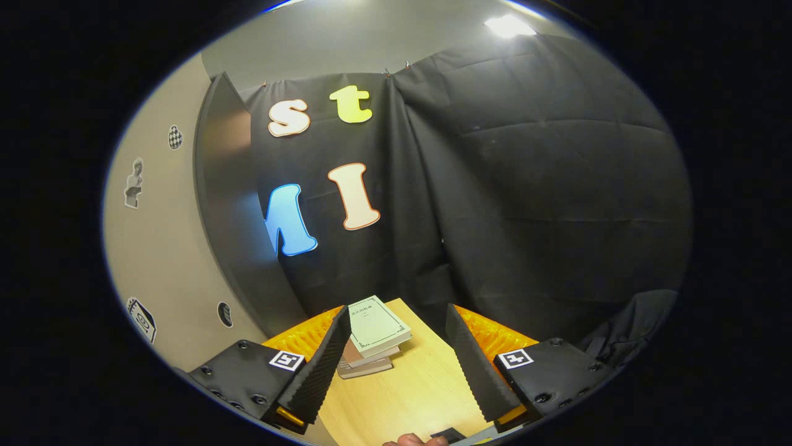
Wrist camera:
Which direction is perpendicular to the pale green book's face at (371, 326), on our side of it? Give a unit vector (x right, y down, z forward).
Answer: x=-0.25, y=-0.93, z=-0.28
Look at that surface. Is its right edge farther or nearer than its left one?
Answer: nearer
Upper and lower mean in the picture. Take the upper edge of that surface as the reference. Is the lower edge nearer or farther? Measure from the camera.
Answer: nearer
